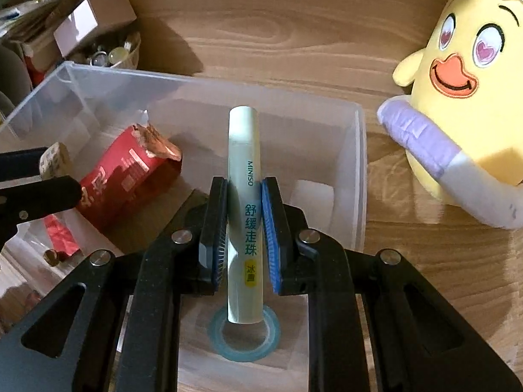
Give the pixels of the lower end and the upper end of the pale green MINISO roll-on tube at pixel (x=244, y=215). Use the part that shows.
(x=246, y=323) and (x=243, y=106)
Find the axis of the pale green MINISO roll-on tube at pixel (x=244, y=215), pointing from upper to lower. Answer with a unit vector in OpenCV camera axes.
[0.04, 0.97, -0.25]
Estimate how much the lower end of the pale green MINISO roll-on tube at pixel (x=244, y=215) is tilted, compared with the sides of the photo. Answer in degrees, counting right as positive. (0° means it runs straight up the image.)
1
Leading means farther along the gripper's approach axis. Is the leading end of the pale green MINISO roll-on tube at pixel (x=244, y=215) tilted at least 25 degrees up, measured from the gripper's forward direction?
yes
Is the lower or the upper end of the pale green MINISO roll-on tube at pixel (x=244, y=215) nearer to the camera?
lower
